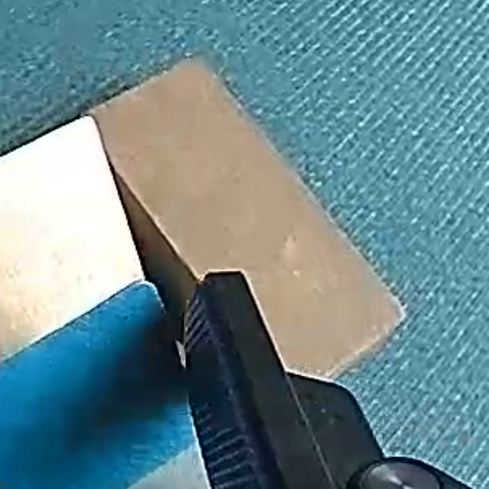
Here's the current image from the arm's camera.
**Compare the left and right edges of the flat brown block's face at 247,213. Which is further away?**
Right.

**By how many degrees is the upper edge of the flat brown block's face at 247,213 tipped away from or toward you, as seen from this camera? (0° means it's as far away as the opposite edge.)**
29 degrees away.

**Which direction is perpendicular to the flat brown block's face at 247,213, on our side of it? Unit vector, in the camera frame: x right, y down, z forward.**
x=0.27, y=-0.44, z=-0.86

